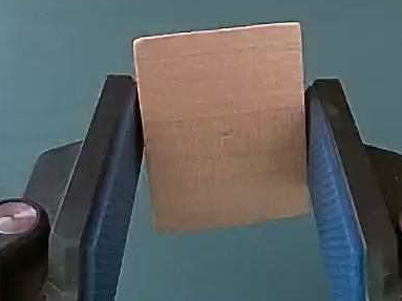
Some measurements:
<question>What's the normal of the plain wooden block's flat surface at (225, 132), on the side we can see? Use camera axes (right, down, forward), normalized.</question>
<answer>(0.02, 0.36, -0.93)</answer>
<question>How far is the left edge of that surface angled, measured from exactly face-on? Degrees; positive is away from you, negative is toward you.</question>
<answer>-4</answer>
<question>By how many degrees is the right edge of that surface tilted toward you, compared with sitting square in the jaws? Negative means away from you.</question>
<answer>-3</answer>
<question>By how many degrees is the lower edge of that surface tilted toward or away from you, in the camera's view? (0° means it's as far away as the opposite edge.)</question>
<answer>away by 19°</answer>
